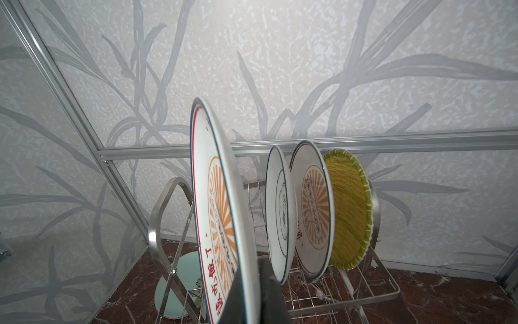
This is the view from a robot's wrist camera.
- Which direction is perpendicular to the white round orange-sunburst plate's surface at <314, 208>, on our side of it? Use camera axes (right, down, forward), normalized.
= [-0.99, -0.03, -0.10]
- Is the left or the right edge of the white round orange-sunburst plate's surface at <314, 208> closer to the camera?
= The right edge.
